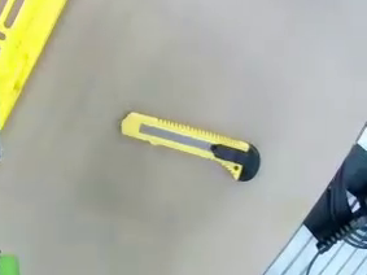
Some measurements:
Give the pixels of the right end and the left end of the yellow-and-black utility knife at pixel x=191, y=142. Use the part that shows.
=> x=259, y=165 and x=123, y=119
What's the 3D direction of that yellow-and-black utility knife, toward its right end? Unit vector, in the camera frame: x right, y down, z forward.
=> x=0.93, y=0.30, z=0.20
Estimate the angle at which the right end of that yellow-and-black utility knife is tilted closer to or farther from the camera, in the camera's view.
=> 13 deg farther from the camera
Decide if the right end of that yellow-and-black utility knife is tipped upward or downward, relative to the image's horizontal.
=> downward
